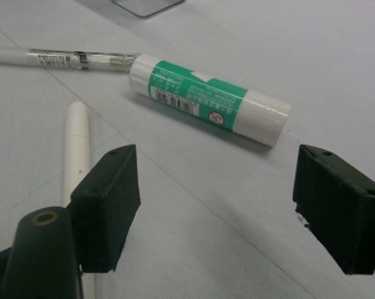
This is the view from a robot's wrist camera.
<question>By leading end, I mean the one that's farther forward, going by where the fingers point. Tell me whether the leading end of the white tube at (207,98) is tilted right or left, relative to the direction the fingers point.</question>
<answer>Left</answer>
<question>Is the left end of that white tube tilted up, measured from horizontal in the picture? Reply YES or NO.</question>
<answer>YES</answer>
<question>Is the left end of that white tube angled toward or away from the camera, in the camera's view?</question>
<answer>Away from the camera</answer>
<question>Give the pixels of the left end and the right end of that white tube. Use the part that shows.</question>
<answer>(131,69) and (282,127)</answer>
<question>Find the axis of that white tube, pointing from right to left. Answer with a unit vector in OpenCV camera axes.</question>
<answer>(-0.89, -0.39, 0.24)</answer>
